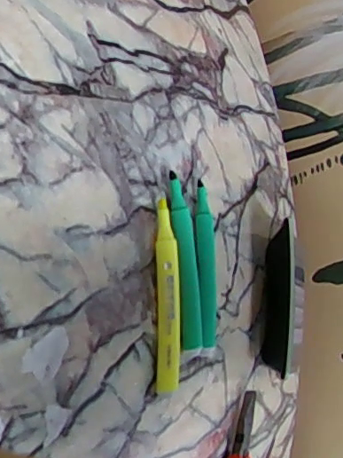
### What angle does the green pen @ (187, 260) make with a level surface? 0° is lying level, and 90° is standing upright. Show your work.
Ends: upper (174, 171); lower (192, 349)
Axis, lower to upper (right, down, forward): (-0.17, -0.99, 0.01)
Up: (0.87, -0.13, -0.48)
Result: 1°

